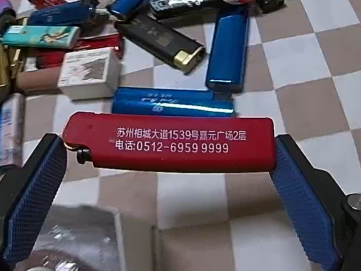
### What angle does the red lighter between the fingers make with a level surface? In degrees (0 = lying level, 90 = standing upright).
13 degrees.

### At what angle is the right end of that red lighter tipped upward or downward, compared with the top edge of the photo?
2 degrees down.

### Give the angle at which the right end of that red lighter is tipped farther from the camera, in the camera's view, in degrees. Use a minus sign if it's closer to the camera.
-2

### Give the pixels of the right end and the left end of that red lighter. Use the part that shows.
(277, 145) and (61, 137)

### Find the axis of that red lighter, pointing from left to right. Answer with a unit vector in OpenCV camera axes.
[1.00, 0.03, 0.00]

